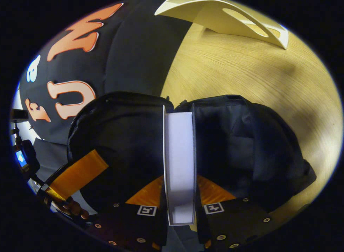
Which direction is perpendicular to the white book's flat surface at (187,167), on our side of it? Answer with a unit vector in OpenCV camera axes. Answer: (-0.06, -0.20, -0.98)
